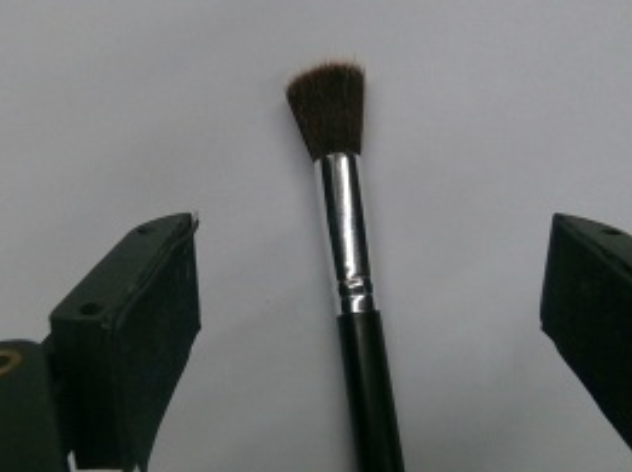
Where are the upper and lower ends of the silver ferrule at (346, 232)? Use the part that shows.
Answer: (334, 153) and (358, 312)
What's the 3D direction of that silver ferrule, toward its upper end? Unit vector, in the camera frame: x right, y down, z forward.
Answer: (-0.12, -0.95, 0.27)
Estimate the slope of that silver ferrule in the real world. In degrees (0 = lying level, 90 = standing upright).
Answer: 1°
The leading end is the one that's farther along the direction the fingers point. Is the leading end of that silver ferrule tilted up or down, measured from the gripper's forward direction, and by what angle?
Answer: 55° up
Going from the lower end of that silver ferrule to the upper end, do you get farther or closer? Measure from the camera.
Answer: farther
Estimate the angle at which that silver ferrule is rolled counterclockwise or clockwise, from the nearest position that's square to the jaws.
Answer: 9° counterclockwise
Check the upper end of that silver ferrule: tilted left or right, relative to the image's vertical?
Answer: left
